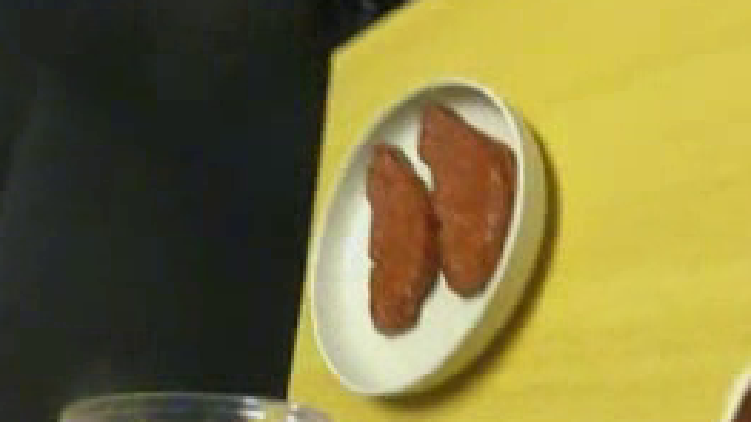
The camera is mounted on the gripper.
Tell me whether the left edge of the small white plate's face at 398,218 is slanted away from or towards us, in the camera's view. Away from us.
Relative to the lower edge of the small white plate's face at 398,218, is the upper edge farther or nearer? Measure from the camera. Farther.
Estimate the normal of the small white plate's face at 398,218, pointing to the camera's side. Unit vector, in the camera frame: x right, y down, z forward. x=-0.81, y=-0.40, z=-0.43
